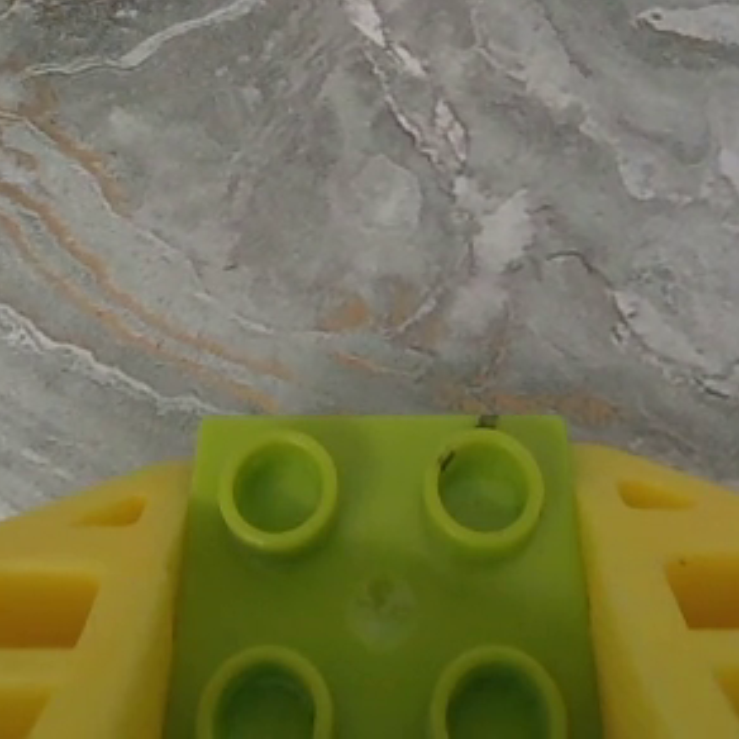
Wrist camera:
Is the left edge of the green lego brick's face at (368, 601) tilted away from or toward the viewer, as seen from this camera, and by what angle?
2 degrees away.
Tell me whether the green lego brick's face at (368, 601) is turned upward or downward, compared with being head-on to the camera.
Up.
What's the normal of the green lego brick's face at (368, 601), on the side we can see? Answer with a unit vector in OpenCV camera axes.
(-0.03, -0.38, -0.93)
